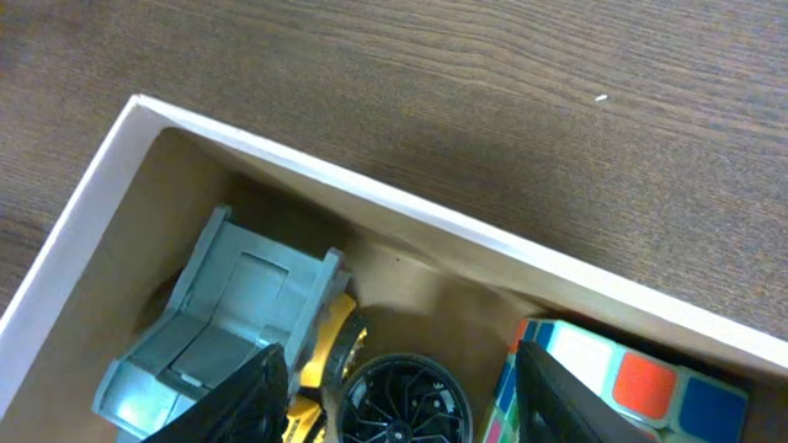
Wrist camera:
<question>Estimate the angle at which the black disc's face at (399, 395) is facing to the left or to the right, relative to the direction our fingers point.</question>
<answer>0°</answer>
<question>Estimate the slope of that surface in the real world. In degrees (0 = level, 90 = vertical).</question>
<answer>6°</answer>
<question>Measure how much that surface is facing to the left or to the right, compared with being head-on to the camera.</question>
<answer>Right by 1°</answer>
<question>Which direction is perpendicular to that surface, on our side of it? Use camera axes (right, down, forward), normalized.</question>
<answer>[0.00, -0.27, -0.96]</answer>
